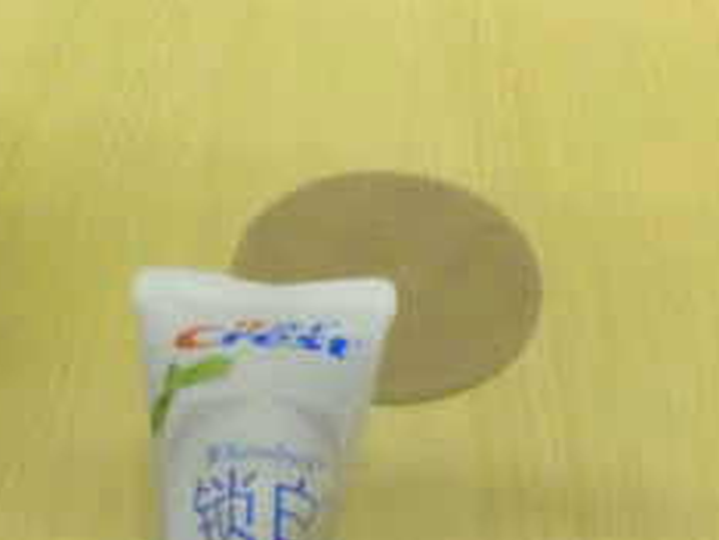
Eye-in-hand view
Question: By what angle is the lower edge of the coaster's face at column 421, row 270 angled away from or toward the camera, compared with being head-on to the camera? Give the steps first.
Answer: Normal (right, down, forward): (0.07, -0.61, -0.79)
Result: 38 degrees toward

